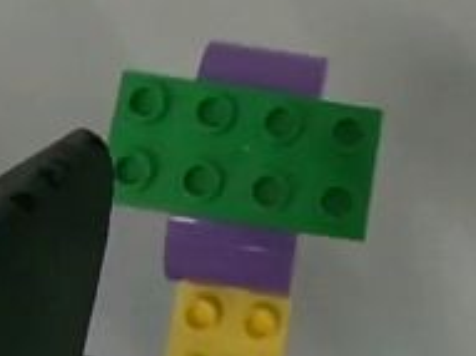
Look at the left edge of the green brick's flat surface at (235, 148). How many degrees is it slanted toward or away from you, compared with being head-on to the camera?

7° away

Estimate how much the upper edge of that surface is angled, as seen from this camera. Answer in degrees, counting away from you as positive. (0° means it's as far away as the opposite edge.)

0

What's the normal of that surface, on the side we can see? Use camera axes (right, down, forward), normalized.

[-0.12, 0.03, -0.99]

